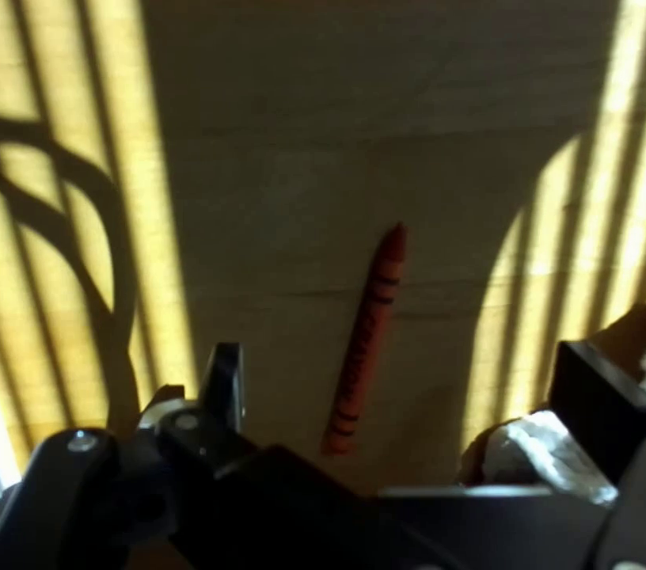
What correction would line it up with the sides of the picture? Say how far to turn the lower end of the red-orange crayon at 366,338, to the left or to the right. Turn it 15 degrees right
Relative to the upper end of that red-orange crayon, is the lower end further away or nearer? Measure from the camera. Further away
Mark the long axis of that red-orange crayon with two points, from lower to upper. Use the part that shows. 333,456 and 398,223
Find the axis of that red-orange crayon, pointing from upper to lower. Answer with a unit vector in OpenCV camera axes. x=-0.21, y=0.91, z=0.36
